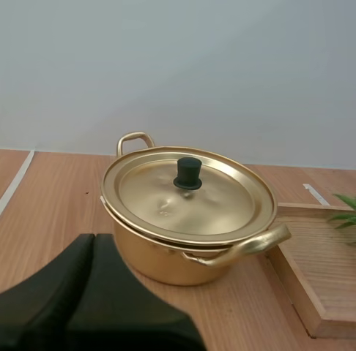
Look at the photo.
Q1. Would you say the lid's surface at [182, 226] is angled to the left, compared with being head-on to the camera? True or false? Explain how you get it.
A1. Normal (right, down, forward): [0.13, -0.85, -0.51]
Result: false

